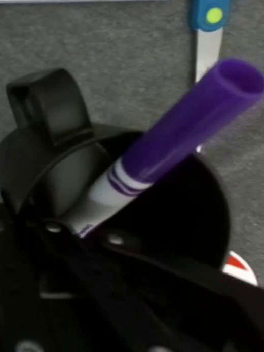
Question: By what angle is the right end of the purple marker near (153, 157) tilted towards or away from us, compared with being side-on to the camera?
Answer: Towards us by 48 degrees.

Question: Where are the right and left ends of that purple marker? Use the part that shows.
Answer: (256, 68) and (71, 227)

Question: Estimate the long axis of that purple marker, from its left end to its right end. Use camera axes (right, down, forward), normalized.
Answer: [0.49, -0.47, -0.74]

